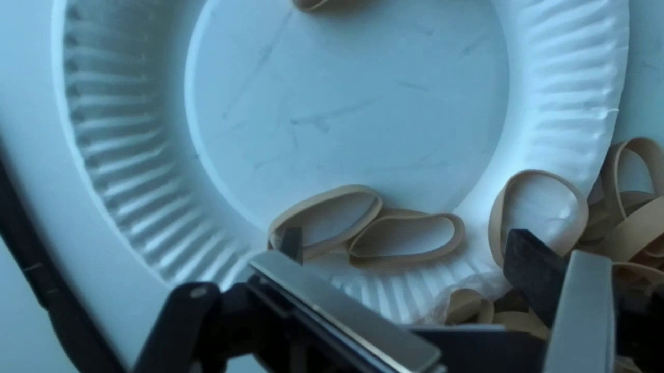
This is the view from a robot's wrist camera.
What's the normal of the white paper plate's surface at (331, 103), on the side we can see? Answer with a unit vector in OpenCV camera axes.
x=0.06, y=0.28, z=-0.96

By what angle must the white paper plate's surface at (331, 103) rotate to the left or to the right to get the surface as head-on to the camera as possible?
turn it 3 deg left

